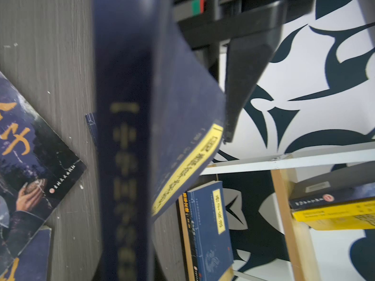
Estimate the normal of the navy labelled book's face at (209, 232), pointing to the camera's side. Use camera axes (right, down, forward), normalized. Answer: [0.81, -0.16, -0.57]
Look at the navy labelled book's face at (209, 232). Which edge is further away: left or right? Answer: The right edge.
